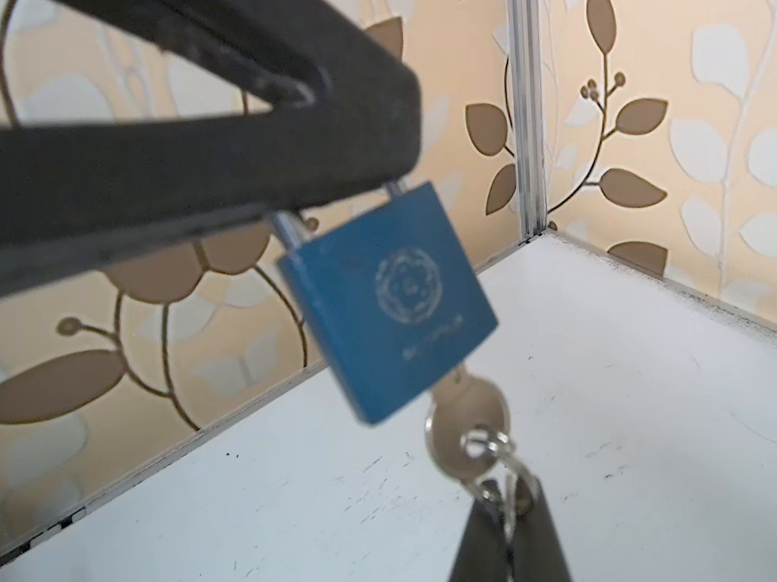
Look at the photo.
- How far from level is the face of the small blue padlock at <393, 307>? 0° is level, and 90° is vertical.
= 60°
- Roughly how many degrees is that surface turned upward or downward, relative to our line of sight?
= up by 2°
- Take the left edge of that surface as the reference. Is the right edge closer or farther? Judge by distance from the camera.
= farther
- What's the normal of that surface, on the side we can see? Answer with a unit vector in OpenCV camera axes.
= [0.34, -0.06, -0.94]
